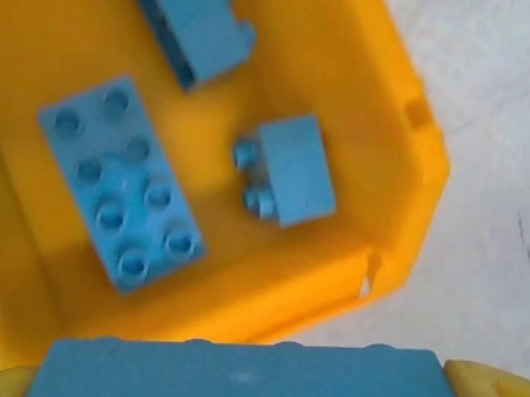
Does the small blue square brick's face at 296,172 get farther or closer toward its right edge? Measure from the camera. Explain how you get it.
Normal (right, down, forward): [0.21, 0.02, -0.98]
Result: Farther.

